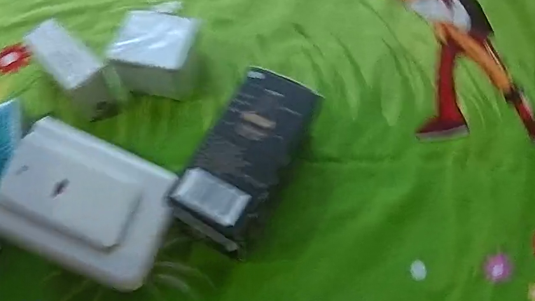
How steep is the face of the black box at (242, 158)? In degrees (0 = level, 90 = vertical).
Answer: 1°
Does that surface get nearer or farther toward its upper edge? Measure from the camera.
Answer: farther
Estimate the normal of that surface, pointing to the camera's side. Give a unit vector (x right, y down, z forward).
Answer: [0.06, -0.45, -0.89]
